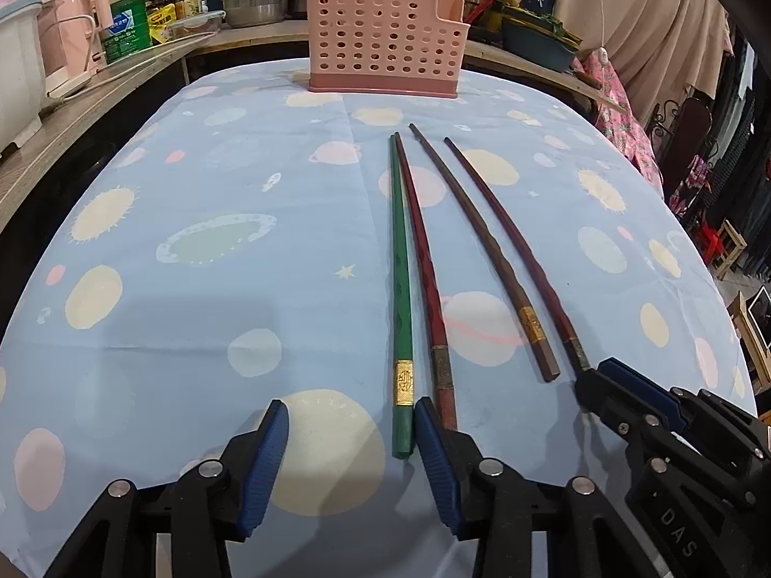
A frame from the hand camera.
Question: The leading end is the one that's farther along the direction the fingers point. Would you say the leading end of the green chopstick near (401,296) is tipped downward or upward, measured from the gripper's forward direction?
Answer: Upward.

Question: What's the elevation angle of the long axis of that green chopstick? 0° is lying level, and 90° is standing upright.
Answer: 0°.

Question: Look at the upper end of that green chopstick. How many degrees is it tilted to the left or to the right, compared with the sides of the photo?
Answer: 2° to the left.

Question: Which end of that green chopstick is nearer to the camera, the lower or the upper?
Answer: The lower end.

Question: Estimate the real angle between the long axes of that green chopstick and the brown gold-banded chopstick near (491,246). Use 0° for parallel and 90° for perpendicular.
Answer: 14°.

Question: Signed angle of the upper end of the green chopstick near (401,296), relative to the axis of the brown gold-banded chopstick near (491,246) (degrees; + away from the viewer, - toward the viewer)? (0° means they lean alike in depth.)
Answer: 4

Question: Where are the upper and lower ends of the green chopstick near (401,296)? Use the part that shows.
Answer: (392,135) and (402,458)

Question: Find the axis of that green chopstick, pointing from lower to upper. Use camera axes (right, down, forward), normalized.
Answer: [0.00, -0.80, 0.60]

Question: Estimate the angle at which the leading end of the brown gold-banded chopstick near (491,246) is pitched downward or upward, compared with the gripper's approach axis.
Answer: 44° upward.

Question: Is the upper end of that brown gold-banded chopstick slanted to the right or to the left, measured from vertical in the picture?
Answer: To the left.

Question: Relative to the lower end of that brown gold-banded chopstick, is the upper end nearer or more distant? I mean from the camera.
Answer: More distant.

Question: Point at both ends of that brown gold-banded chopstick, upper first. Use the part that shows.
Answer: (410,124) and (553,379)

